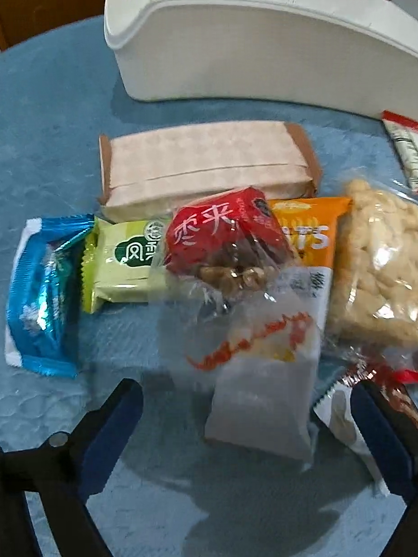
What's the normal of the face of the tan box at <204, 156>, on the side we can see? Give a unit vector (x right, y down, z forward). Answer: (0.07, -0.22, -0.97)
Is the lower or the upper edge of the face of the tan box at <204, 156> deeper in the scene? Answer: upper
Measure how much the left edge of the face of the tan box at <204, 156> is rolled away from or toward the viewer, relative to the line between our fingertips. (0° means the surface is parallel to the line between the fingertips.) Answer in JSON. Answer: {"direction": "toward", "degrees": 10}
